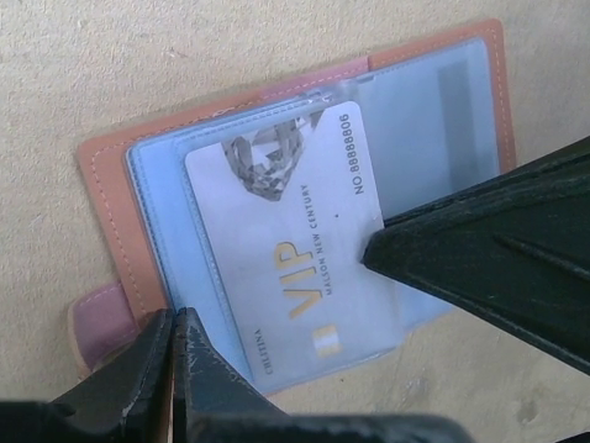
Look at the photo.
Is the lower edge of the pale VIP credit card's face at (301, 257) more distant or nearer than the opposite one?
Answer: more distant
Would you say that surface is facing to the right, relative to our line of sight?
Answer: yep
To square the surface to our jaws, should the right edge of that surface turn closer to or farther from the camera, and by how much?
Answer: turn it 10° closer to the camera
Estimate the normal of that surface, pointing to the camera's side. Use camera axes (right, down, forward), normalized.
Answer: x=0.36, y=0.24, z=-0.90
